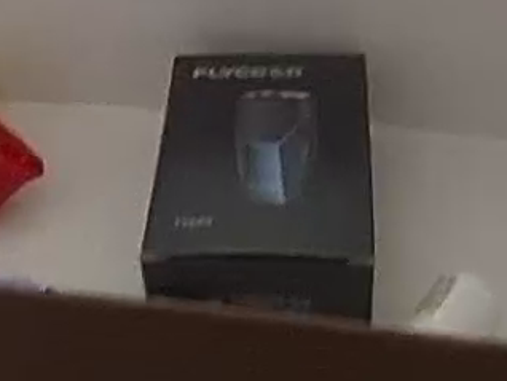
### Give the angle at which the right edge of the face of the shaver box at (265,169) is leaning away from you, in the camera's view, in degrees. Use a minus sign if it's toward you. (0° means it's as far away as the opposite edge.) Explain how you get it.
Normal (right, down, forward): [-0.04, -0.78, -0.63]
Result: -3

